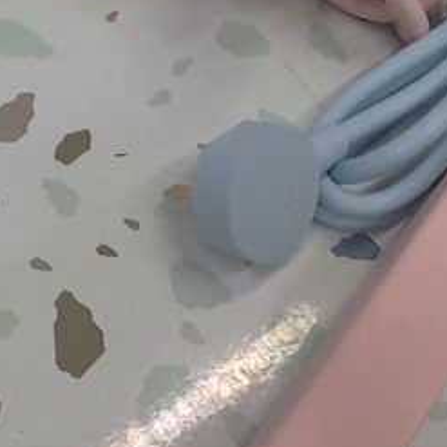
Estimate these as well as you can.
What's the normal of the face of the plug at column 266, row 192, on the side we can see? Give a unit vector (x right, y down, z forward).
x=0.58, y=0.10, z=-0.81

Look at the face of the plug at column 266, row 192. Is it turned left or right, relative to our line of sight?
right

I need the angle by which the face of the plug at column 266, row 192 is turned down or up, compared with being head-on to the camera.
down by 5°

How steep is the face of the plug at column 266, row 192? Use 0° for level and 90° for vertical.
39°

